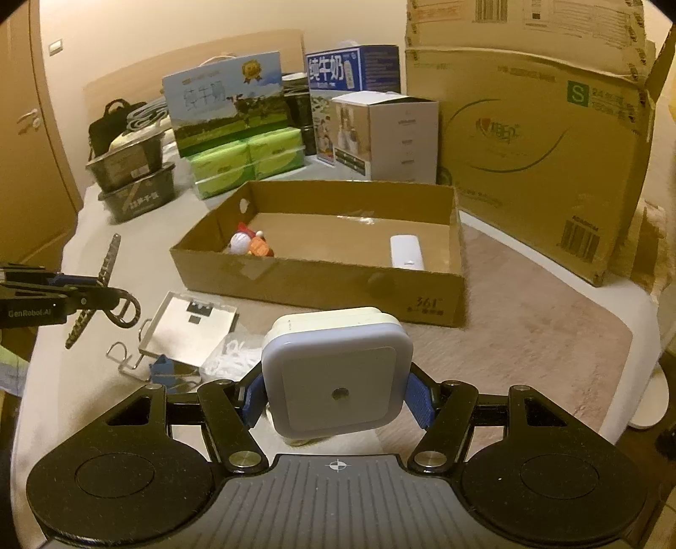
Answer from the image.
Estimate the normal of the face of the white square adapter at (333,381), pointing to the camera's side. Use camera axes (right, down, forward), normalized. (0.16, 0.40, -0.90)
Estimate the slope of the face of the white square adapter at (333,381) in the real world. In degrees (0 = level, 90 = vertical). 76°
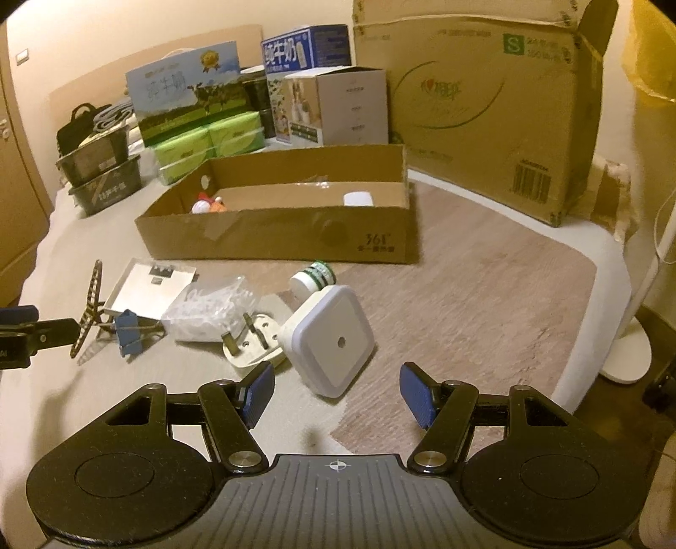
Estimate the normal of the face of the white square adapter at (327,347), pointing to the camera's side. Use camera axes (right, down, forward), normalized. (0.72, 0.02, -0.70)
